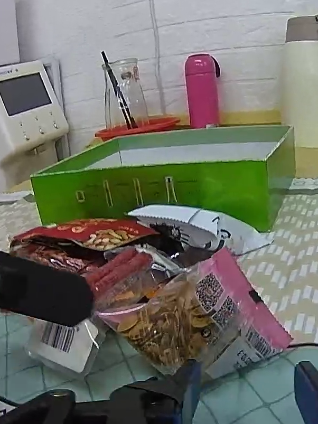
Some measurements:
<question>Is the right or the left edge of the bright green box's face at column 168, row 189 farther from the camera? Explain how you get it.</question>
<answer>Normal (right, down, forward): [-0.41, 0.39, -0.83]
Result: left</answer>
